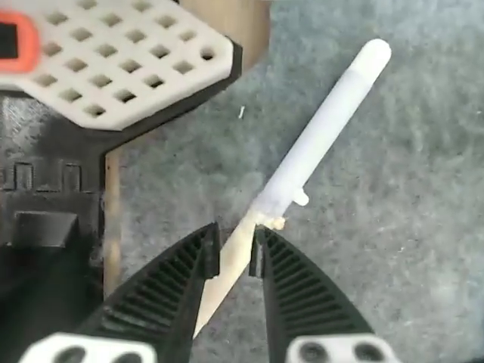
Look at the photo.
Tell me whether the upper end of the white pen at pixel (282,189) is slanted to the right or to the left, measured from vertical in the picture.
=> To the right
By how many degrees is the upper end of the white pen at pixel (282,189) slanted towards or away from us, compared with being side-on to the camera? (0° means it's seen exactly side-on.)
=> Towards us by 2 degrees
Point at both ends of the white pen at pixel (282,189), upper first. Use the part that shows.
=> (384,41) and (184,331)
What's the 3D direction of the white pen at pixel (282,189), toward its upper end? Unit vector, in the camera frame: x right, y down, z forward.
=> (0.56, -0.83, -0.07)
